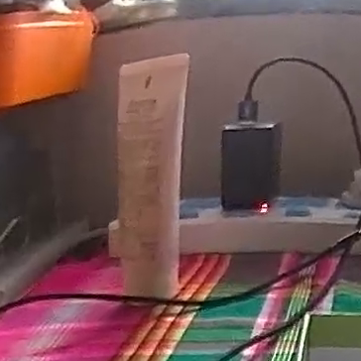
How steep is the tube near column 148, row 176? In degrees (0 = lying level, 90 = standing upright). 84°
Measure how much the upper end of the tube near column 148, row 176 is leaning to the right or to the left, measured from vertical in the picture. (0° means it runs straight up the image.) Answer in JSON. {"direction": "right", "degrees": 2}
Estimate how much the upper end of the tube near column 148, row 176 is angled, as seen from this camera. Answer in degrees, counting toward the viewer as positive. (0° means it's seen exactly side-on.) 5
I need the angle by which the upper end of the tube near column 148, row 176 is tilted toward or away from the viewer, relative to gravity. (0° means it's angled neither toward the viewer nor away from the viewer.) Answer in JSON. {"direction": "away", "degrees": 5}
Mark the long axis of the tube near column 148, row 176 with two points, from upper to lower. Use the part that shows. column 157, row 55 and column 148, row 299
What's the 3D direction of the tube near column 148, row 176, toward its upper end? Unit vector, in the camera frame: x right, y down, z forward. x=-0.02, y=-1.00, z=-0.09
